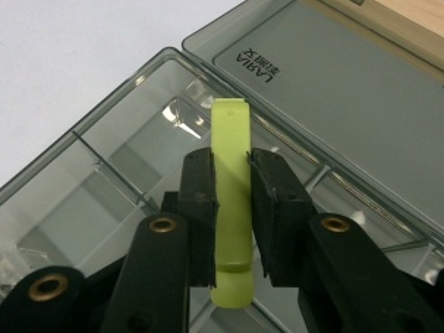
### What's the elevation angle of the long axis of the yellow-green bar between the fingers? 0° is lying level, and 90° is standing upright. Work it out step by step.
Ends: upper (229, 98); lower (236, 307)
Axis, lower to upper (right, down, forward): x=-0.02, y=-0.97, z=0.23
Up: x=0.03, y=-0.35, z=-0.94
Result: 7 degrees

